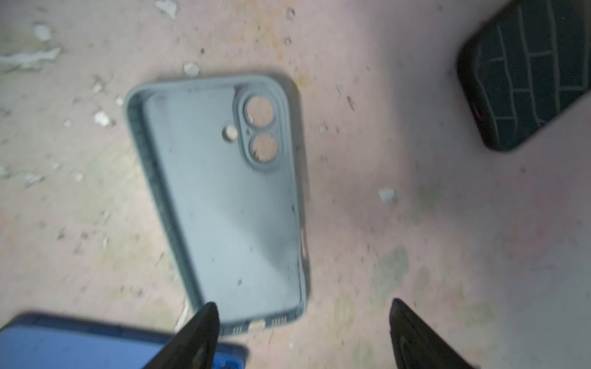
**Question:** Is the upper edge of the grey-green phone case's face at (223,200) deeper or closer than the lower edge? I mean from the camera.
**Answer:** closer

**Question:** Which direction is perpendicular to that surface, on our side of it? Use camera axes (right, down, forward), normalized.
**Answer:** [0.15, 0.31, -0.94]

